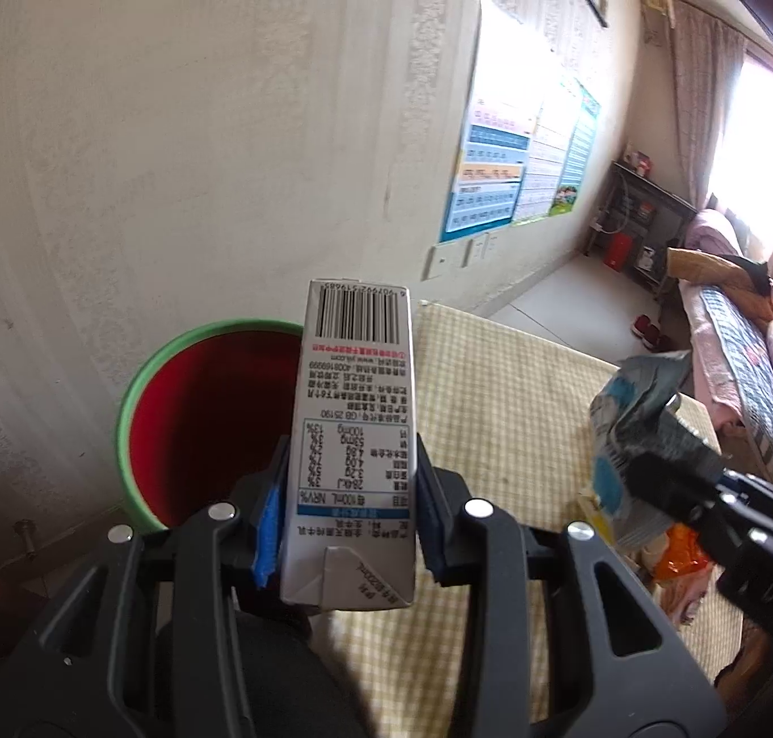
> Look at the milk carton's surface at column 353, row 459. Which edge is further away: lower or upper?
Upper
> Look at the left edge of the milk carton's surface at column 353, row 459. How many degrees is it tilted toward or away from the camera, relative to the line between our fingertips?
Toward by 3 degrees
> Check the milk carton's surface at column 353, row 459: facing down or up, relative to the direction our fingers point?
Up
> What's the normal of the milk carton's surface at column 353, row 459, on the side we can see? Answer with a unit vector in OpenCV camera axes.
x=0.16, y=-0.42, z=-0.89
